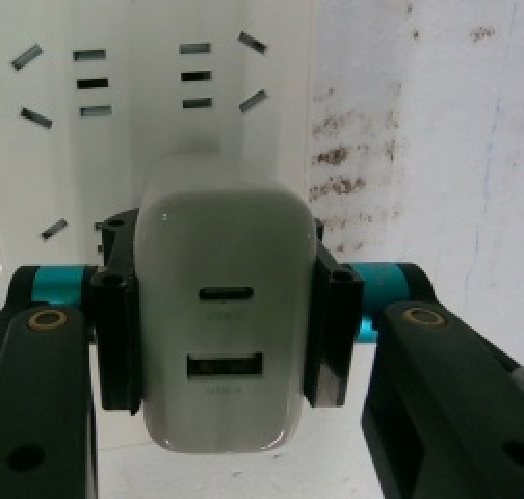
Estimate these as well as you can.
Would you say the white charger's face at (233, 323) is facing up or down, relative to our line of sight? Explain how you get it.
Normal (right, down, forward): x=0.24, y=0.28, z=-0.93
Result: Down

